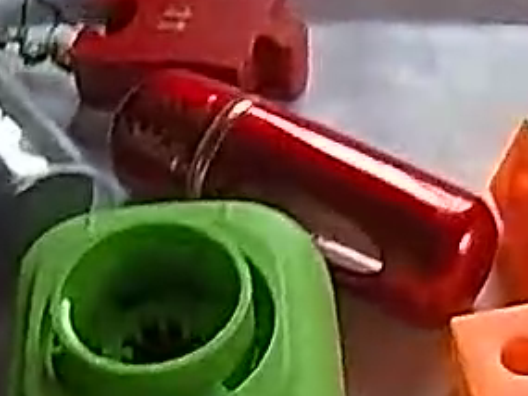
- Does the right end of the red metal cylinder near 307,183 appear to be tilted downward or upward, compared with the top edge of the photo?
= Down.
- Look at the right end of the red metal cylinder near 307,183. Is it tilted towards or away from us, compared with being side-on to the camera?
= Towards.
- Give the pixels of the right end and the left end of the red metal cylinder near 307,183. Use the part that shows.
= 487,279 and 125,92
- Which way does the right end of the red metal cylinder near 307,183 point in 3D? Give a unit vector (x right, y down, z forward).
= x=0.82, y=0.44, z=-0.38
